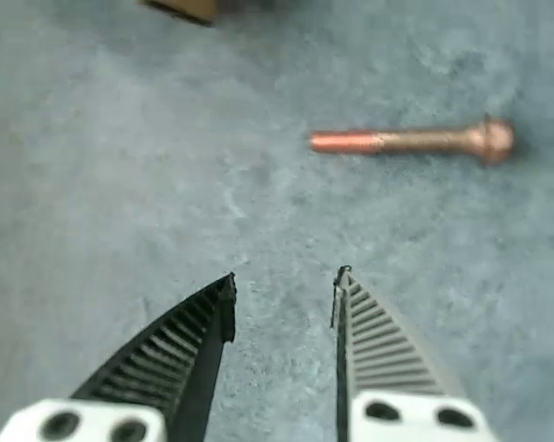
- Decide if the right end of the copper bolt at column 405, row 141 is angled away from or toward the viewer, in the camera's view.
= Toward the viewer.
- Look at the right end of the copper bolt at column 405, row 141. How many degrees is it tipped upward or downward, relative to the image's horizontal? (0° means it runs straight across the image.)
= 1 degree upward.
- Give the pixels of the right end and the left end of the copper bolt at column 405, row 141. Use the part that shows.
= column 513, row 140 and column 311, row 143
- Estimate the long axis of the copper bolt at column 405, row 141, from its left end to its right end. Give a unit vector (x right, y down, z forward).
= (0.90, 0.08, -0.44)
